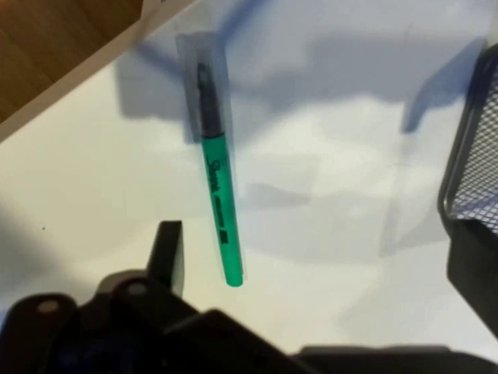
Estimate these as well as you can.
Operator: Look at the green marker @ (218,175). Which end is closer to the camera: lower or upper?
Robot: The upper end
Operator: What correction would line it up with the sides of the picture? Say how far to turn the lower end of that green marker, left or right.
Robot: Turn it 9 degrees left
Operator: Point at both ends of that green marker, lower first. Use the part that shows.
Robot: (235,286) and (202,62)
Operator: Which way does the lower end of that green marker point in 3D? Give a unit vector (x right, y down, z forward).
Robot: x=0.09, y=0.82, z=0.57
